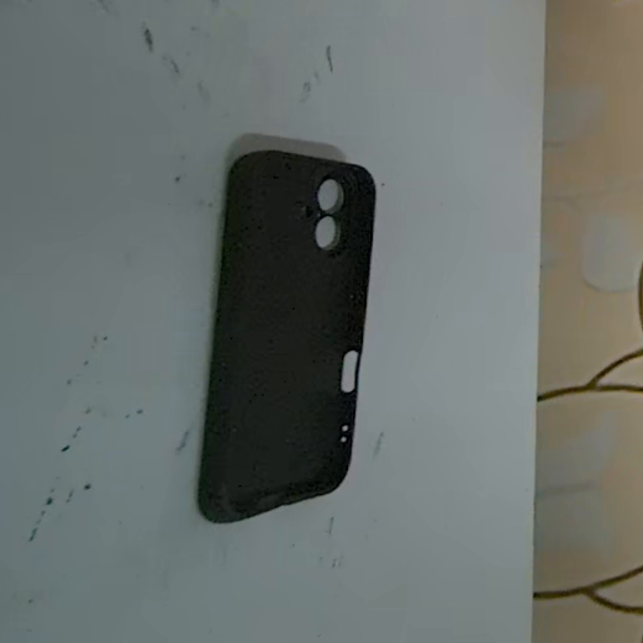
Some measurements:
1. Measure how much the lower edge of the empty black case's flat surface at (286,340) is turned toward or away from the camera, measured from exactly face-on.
5° toward
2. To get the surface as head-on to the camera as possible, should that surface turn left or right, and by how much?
turn it 56° left
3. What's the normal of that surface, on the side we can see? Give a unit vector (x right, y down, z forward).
x=0.84, y=-0.05, z=-0.54
